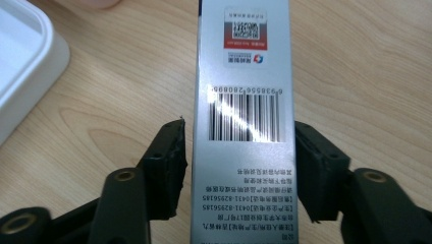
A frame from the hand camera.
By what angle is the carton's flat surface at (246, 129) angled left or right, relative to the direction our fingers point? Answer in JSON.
{"direction": "none", "degrees": 0}
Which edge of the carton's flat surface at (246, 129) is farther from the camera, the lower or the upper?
The upper edge
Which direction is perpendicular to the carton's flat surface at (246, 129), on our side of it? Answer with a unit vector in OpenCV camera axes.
[0.00, -0.21, -0.98]
